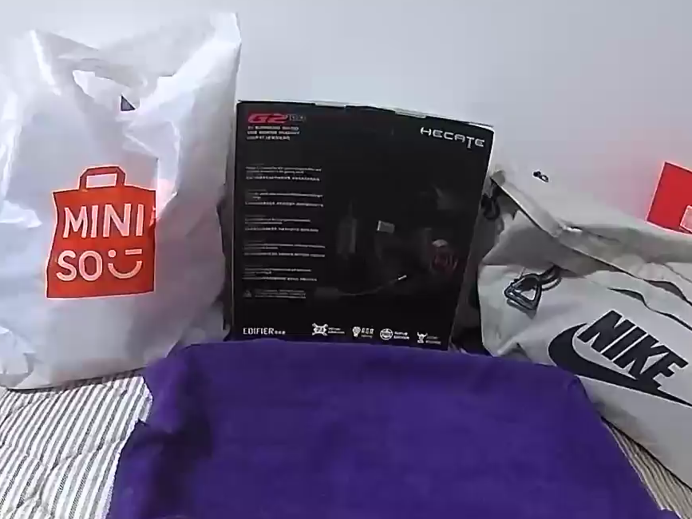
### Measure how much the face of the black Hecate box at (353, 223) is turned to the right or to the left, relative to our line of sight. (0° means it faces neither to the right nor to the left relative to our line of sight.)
6° right

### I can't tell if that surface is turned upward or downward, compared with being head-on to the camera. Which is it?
down

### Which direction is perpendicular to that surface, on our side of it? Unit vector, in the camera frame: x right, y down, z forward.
(0.09, 0.29, -0.95)

